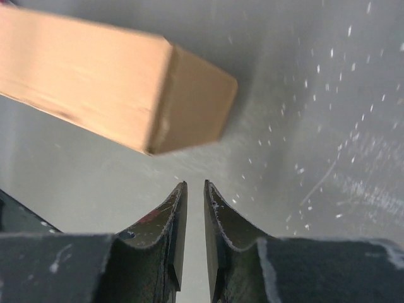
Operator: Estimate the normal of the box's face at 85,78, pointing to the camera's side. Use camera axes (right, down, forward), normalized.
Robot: [-0.39, 0.09, -0.92]
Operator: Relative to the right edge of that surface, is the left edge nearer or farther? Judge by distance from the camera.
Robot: farther
